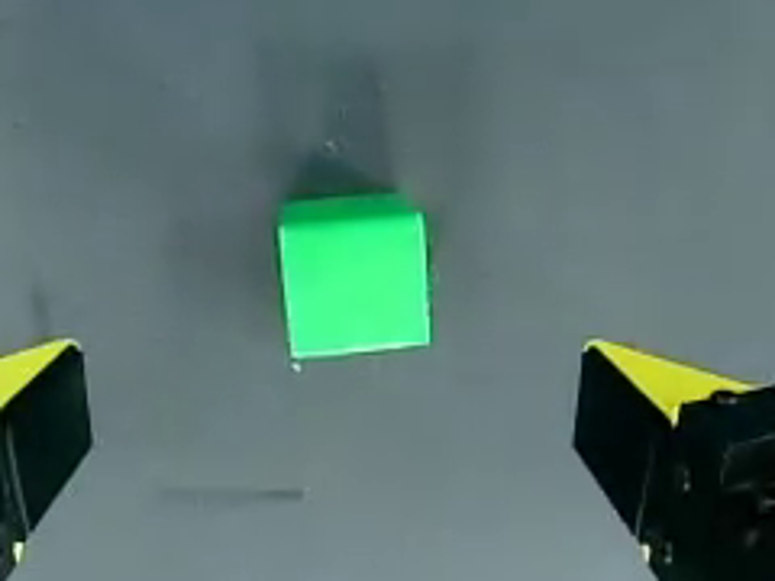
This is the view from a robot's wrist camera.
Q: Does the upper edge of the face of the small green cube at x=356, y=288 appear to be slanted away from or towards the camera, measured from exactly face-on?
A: Towards.
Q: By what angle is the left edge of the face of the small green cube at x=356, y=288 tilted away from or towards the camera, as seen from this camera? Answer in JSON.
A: {"direction": "towards", "degrees": 4}
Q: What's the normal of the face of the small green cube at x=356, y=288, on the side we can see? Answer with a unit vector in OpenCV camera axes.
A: x=0.10, y=0.31, z=-0.94
